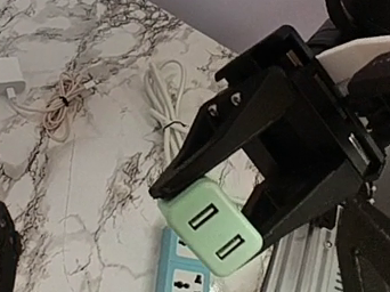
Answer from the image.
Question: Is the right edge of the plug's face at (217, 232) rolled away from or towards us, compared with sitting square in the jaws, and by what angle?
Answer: away by 8°

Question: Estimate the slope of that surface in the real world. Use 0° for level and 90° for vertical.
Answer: 38°

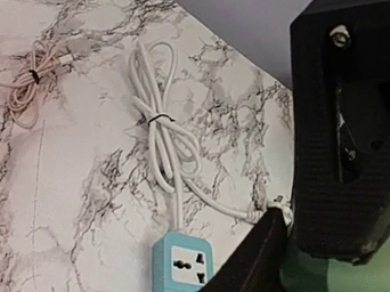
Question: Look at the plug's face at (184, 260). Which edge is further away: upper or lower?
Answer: upper

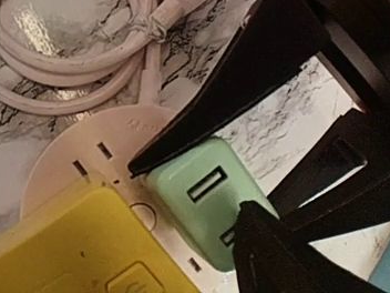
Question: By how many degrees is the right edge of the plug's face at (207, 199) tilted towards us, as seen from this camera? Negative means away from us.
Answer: -17

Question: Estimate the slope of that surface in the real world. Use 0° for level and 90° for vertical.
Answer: 4°

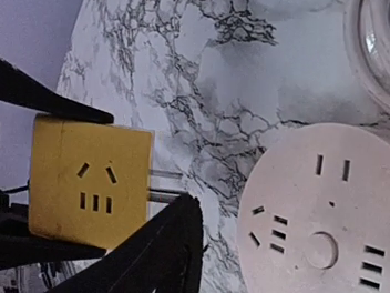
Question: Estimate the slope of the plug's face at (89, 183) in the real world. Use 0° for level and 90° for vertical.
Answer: 63°

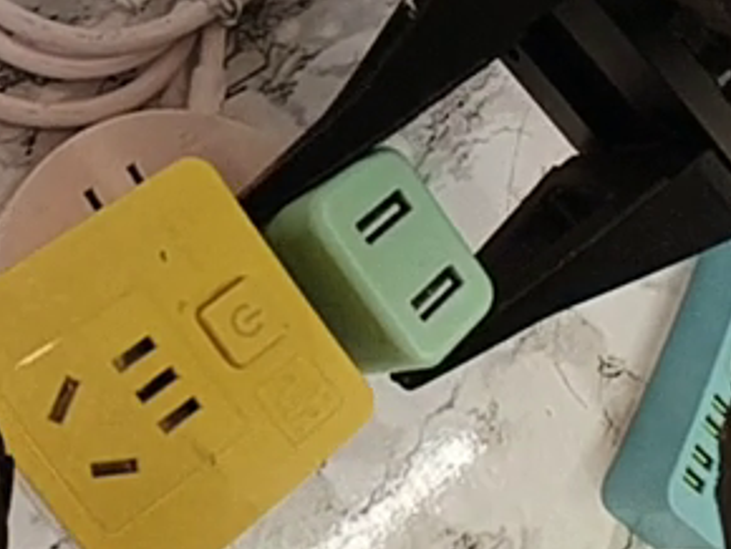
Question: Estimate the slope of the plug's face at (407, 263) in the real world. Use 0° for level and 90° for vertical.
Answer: 2°

